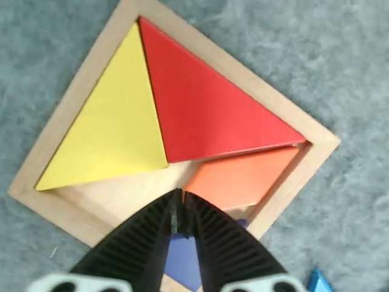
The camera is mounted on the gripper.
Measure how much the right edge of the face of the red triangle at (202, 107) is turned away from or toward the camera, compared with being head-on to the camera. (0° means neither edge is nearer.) 1° toward the camera
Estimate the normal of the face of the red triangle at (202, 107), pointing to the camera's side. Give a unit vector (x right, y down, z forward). x=-0.04, y=0.20, z=-0.98
